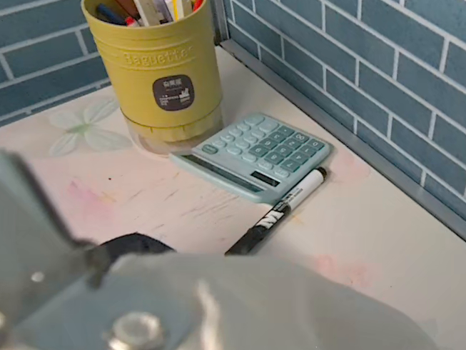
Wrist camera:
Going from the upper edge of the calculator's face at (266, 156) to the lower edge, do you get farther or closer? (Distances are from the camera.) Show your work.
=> Normal (right, down, forward): (-0.09, -0.76, -0.64)
Result: closer
